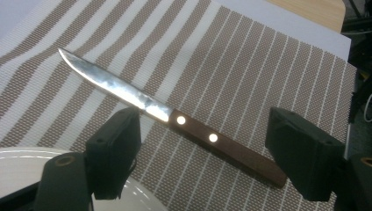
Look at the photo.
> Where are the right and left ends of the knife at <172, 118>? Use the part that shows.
<285, 182> and <56, 52>
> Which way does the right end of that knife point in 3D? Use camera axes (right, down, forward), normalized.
(0.87, 0.48, -0.12)
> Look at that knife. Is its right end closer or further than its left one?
Closer
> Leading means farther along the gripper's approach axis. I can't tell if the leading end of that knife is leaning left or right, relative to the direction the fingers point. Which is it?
Left
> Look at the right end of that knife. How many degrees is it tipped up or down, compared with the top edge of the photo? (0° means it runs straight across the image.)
Down by 30°
